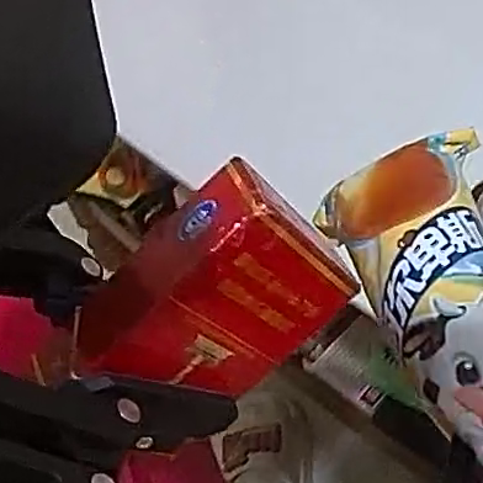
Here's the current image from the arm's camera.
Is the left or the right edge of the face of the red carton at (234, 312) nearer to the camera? Left.
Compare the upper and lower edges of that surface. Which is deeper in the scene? Lower.
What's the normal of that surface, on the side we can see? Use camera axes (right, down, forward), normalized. [0.36, 0.59, -0.73]
